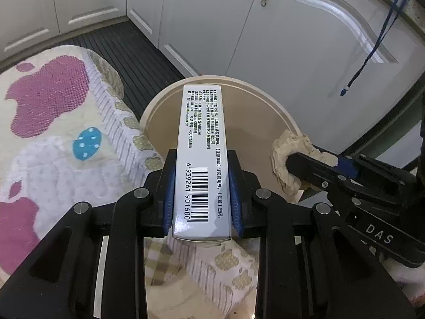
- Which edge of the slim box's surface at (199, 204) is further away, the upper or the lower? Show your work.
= Normal (right, down, forward): (0.09, -0.38, -0.92)
Result: the upper edge
